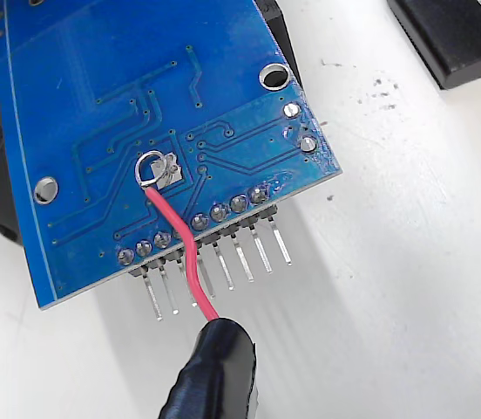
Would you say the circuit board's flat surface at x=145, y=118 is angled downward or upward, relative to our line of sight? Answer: Upward.
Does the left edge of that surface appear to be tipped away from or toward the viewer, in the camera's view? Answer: Away from the viewer.
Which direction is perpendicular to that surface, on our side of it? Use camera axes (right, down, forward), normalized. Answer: [-0.28, -0.29, -0.92]
